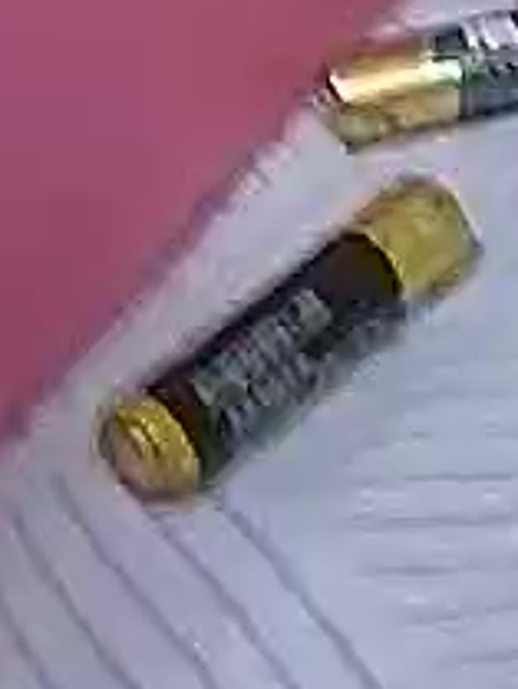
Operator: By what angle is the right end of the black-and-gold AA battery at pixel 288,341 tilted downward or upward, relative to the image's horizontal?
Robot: Up by 39°.
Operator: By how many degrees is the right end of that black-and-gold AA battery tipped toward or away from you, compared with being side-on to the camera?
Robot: Away by 38°.
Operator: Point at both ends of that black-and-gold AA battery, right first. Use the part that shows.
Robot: 458,204 and 119,479
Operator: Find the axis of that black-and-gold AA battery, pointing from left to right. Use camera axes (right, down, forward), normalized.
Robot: [0.63, -0.50, 0.60]
